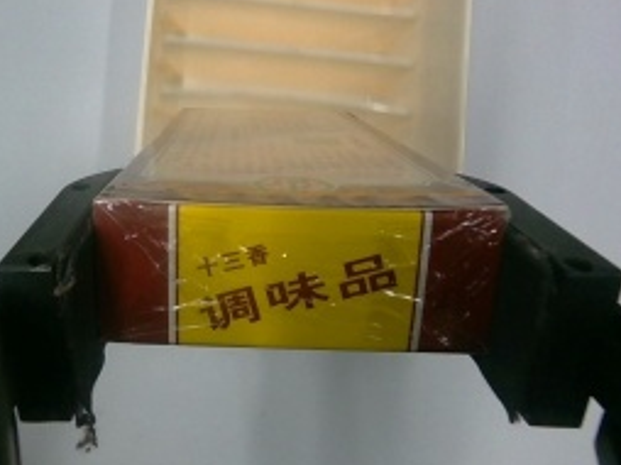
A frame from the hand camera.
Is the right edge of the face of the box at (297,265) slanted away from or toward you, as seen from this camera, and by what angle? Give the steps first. Normal (right, down, forward): (0.12, 0.36, -0.93)
Result: away by 6°
